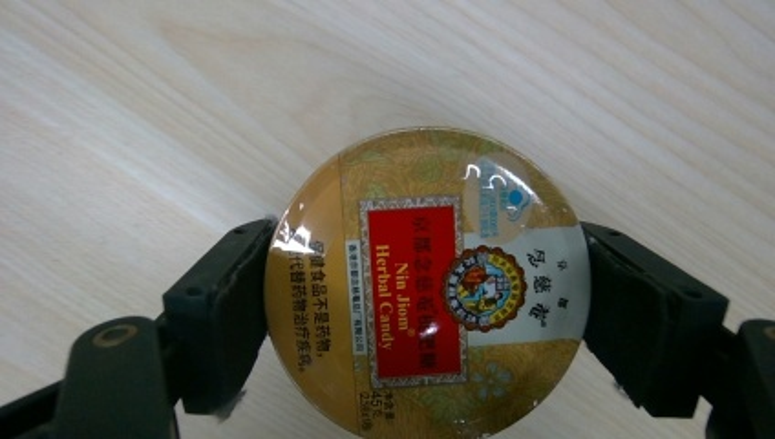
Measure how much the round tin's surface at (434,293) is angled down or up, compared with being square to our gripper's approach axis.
12° up
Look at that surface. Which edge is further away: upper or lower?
Lower
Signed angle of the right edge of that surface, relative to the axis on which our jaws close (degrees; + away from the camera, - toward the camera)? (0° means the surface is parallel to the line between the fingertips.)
2
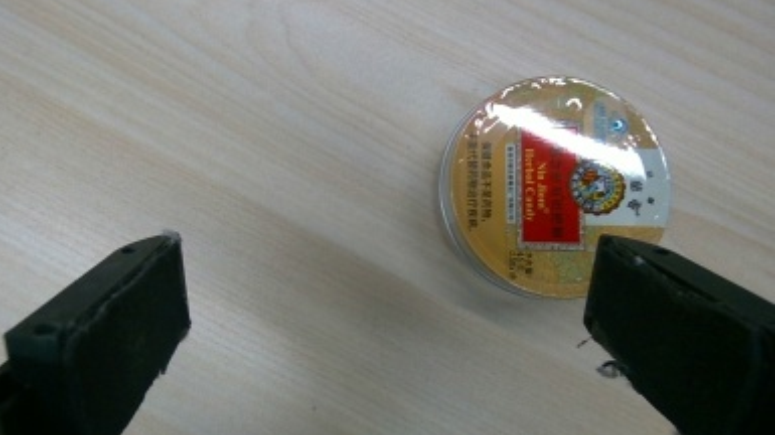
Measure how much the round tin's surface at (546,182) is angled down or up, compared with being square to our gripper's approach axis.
22° up
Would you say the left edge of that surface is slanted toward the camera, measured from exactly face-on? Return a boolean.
True
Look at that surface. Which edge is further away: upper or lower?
Upper
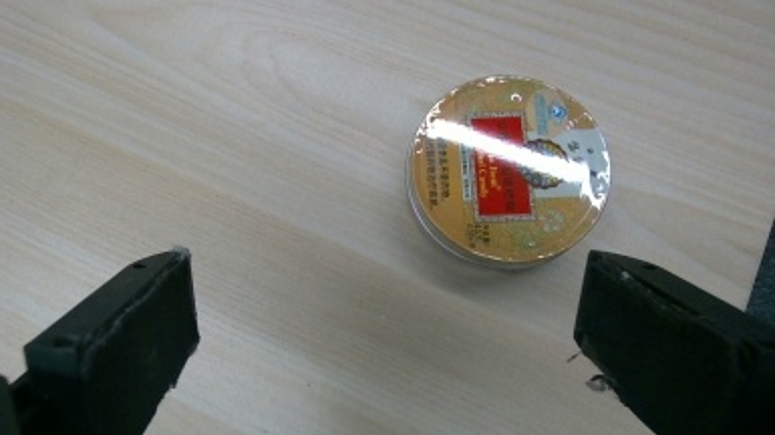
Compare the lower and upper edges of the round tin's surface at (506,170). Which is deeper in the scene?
Upper
